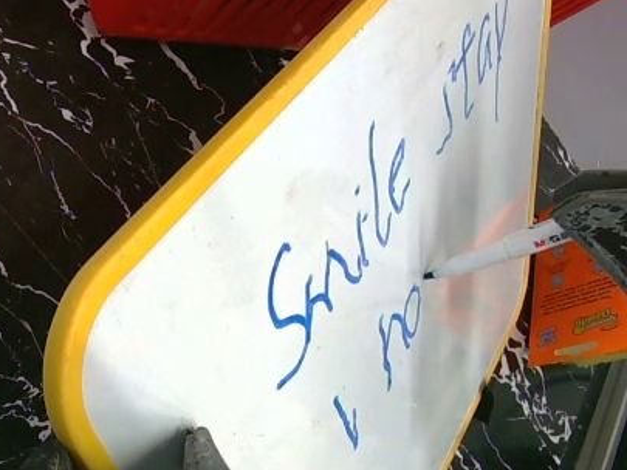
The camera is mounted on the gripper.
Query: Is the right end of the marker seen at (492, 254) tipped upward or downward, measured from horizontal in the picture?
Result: upward
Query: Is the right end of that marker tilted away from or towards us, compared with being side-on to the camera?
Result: towards us
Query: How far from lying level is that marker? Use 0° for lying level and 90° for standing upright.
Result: 86 degrees
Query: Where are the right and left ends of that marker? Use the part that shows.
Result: (568, 229) and (425, 277)
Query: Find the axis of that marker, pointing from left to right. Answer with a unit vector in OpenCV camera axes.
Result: [0.72, -0.34, -0.61]
